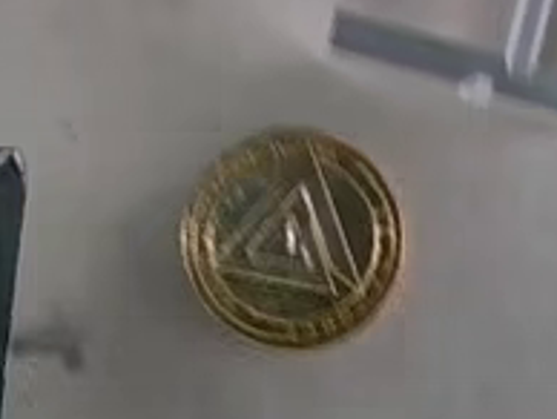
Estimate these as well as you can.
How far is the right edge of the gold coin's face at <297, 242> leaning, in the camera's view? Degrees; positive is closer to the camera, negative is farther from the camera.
-1
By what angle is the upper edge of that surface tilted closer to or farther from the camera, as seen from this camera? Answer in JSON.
{"direction": "farther", "degrees": 6}
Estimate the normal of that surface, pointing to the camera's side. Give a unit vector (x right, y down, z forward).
(0.00, -0.14, -0.99)
